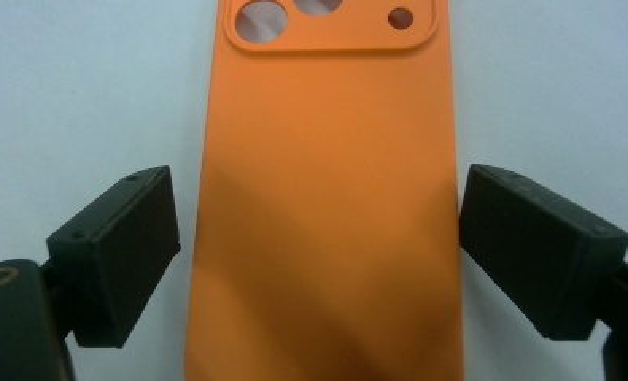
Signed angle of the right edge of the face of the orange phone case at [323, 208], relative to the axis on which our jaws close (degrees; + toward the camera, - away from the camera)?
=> 5
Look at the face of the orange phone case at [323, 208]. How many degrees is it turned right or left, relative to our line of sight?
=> 0°
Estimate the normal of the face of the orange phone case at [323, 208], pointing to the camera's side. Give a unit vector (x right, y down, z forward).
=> [-0.02, -0.16, -0.99]
